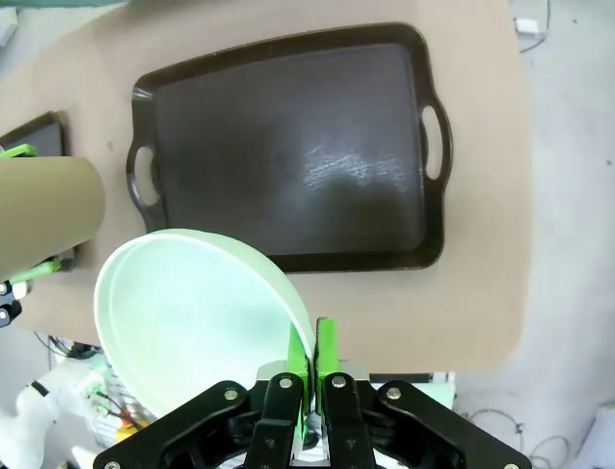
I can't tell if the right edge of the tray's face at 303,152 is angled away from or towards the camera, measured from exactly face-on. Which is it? towards
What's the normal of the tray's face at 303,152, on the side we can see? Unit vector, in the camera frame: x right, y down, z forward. [-0.21, 0.20, -0.96]
